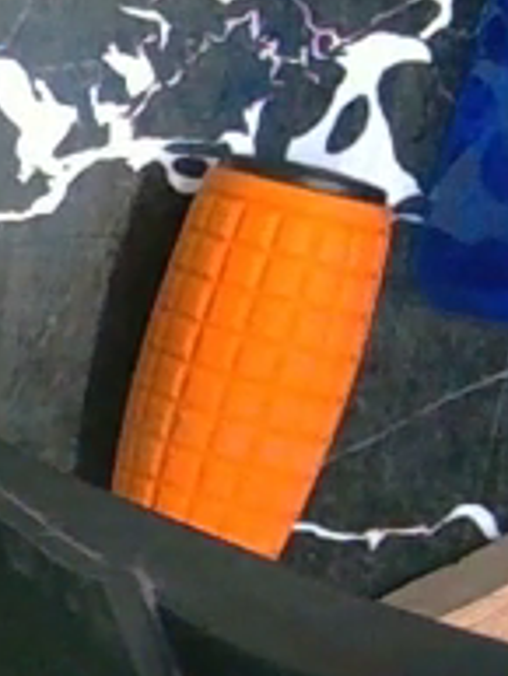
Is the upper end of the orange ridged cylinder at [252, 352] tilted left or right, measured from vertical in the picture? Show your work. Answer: Ends: upper [316, 173]; lower [188, 529]
Result: right
